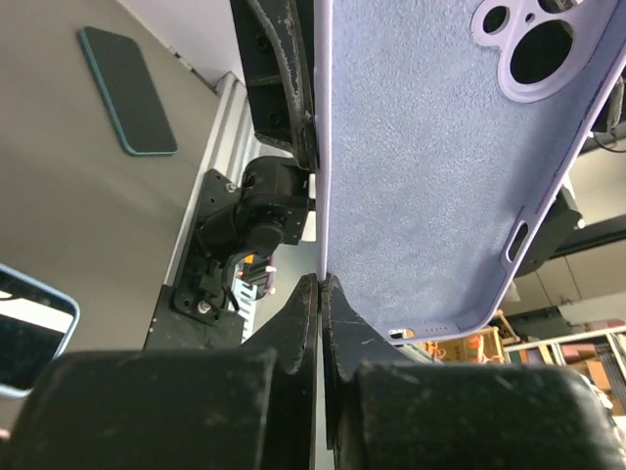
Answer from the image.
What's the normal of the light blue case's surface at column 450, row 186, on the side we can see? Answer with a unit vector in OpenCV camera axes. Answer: [0.06, 0.64, -0.77]
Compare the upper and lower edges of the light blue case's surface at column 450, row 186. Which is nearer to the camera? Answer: Upper
